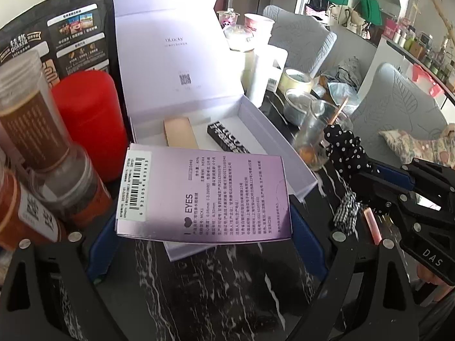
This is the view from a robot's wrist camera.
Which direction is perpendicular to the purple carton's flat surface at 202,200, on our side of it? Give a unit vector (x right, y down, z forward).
x=0.25, y=-0.38, z=-0.89
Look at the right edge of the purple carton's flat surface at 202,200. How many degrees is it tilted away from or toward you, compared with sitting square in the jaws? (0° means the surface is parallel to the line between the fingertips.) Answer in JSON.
{"direction": "away", "degrees": 8}
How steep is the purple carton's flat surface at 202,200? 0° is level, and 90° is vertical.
12°
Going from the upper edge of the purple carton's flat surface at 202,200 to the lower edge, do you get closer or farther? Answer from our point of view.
Closer
